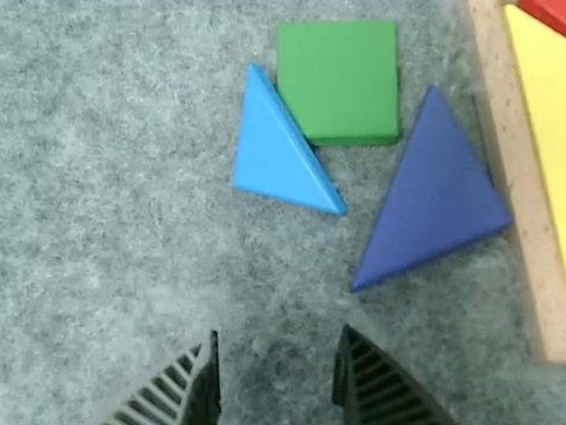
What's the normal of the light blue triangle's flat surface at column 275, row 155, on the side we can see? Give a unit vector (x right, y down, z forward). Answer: (-0.31, 0.06, -0.95)
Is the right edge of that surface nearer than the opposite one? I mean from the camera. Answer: Yes
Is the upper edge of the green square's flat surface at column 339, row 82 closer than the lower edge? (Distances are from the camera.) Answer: No
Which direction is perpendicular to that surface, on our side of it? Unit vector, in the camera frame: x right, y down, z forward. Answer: (-0.03, -0.26, -0.96)
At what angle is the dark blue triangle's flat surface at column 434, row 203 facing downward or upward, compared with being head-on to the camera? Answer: 22 degrees up
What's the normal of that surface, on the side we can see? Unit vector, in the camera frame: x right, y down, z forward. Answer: (-0.08, -0.36, -0.93)
